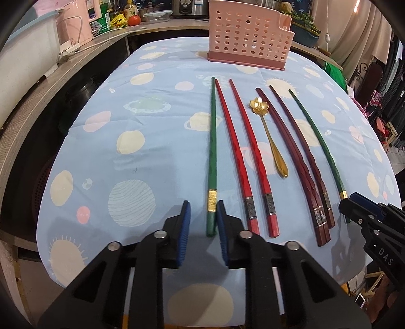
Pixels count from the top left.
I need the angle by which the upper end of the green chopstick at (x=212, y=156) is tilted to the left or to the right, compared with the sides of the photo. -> Right by 1°.
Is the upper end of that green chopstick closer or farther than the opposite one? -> Farther.
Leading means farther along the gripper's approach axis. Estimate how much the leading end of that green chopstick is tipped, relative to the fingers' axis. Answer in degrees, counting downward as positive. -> -44
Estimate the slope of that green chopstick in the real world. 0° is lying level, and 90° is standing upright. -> 0°.
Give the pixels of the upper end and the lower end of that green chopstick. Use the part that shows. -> (x=213, y=76) and (x=210, y=237)
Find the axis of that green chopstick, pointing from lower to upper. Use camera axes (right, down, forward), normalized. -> (0.05, -0.86, 0.51)
